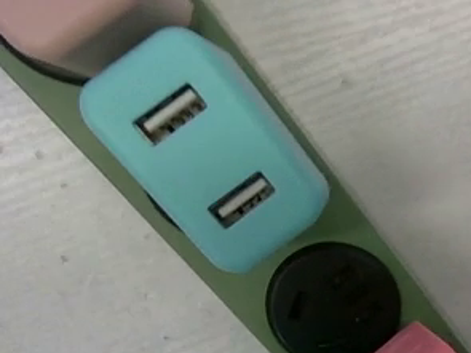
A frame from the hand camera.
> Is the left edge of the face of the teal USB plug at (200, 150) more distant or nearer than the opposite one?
more distant
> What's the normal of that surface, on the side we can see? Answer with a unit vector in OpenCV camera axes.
x=-0.12, y=0.05, z=-0.99
